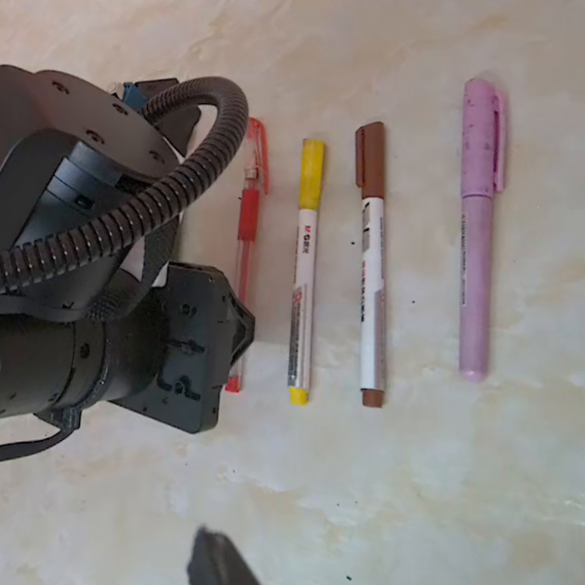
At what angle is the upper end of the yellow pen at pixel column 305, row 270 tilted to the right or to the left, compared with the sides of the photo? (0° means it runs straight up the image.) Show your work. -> Ends: upper column 314, row 139; lower column 296, row 405
Result: 4° right
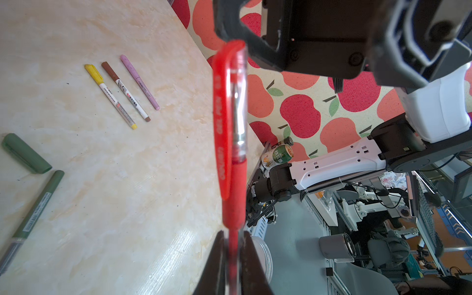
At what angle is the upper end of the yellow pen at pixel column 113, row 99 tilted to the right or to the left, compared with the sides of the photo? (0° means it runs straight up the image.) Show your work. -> Ends: upper column 86, row 64; lower column 135, row 129
Result: 37° left
